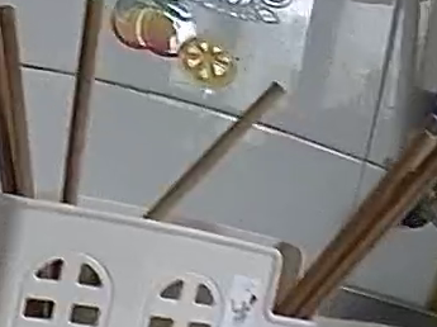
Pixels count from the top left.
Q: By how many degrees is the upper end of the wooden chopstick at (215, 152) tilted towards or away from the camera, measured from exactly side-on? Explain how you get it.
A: Ends: upper (282, 86); lower (149, 219)
Axis, lower to upper (right, down, forward): (0.69, -0.72, 0.04)
Result: away from the camera by 3 degrees
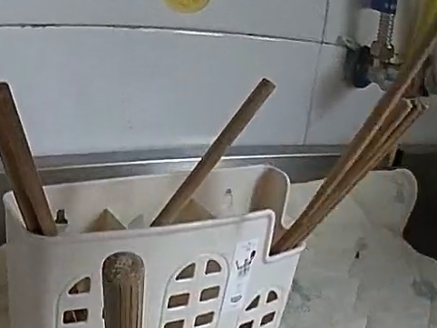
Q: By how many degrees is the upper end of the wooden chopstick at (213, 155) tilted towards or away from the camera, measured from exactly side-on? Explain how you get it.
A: Ends: upper (269, 80); lower (156, 229)
Axis, lower to upper (right, down, forward): (0.60, -0.78, -0.19)
Result: towards the camera by 11 degrees
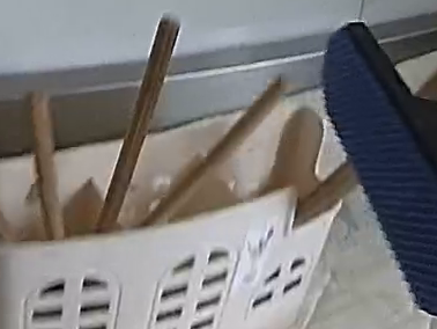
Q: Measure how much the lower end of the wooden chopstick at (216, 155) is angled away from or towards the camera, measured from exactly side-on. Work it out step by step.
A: Ends: lower (144, 225); upper (285, 82)
Axis, upper to lower (right, down, forward): (-0.61, 0.63, 0.48)
Result: away from the camera by 29 degrees
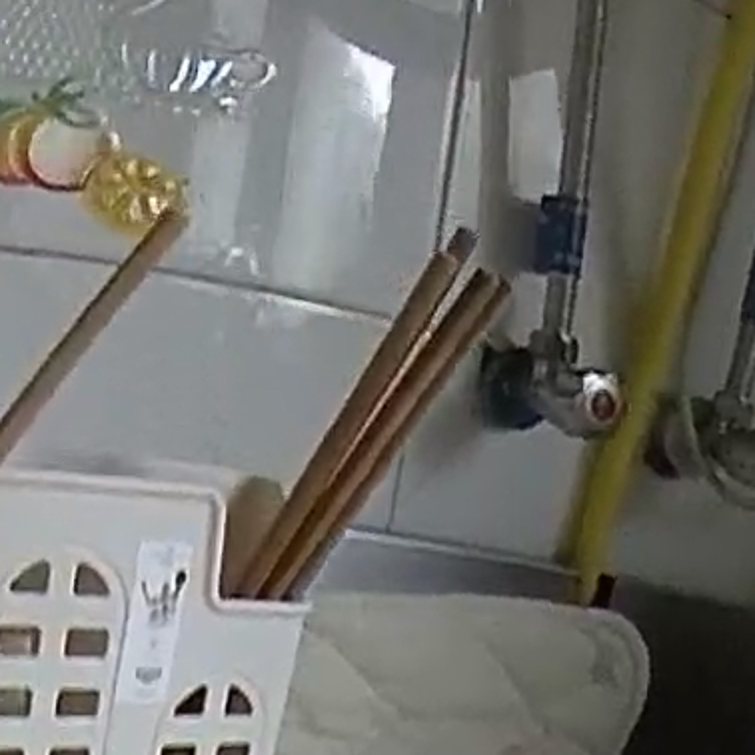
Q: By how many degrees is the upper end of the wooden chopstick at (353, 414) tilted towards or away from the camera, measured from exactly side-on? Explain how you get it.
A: Ends: upper (469, 230); lower (236, 601)
Axis, lower to upper (right, down, forward): (0.51, -0.83, -0.22)
Result: towards the camera by 15 degrees
